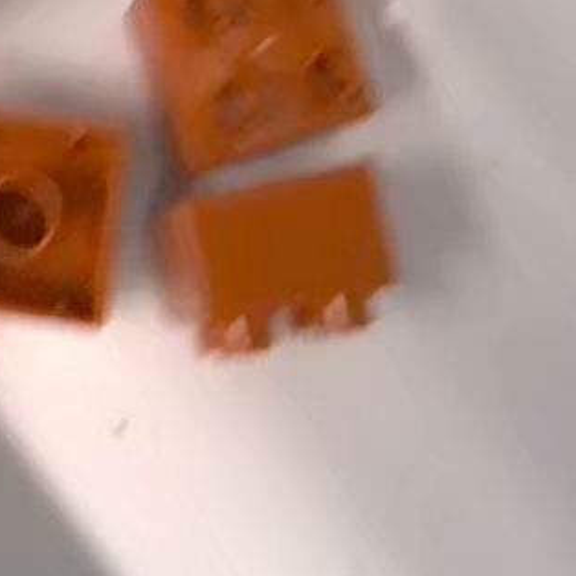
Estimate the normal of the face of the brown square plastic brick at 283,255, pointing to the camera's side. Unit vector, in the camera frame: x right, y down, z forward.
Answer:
[0.30, 0.02, -0.96]
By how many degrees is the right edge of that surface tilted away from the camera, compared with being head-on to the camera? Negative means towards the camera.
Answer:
17
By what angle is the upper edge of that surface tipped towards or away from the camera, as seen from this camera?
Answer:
0 deg
